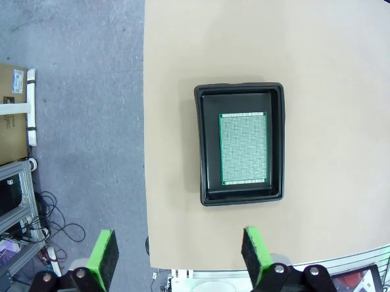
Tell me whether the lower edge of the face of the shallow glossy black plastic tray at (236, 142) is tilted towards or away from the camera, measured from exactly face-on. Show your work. Normal (right, down, forward): [0.00, 0.15, -0.99]
Result: away
